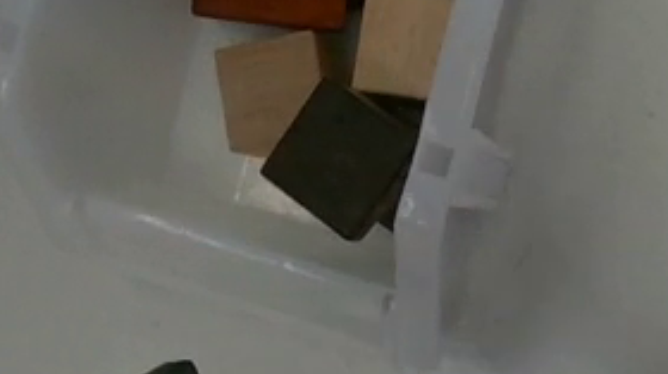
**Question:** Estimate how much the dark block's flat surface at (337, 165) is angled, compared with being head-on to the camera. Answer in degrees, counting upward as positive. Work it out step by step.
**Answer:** Normal (right, down, forward): (-0.36, -0.04, -0.93)
Result: 4

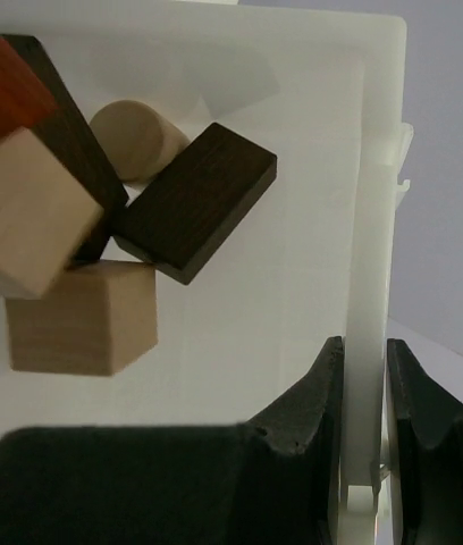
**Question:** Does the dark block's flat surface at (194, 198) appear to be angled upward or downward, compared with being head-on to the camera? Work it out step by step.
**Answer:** Normal (right, down, forward): (-0.05, -0.44, -0.90)
Result: Upward

